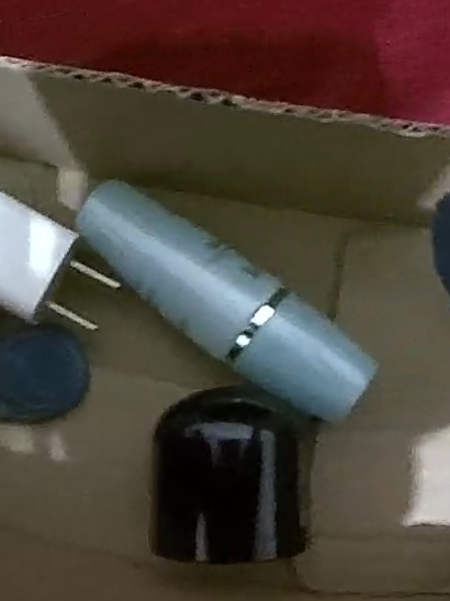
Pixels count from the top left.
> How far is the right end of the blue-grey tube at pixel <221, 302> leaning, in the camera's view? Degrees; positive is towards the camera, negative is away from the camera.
9
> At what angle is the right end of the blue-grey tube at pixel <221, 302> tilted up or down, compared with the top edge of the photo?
36 deg down
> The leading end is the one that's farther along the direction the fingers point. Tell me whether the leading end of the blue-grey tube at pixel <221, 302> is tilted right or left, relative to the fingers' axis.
Left
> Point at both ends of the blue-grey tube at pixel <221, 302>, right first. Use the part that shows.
<360, 398> and <87, 197>
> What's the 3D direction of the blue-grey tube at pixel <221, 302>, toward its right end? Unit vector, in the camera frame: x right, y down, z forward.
[0.79, 0.60, -0.14]
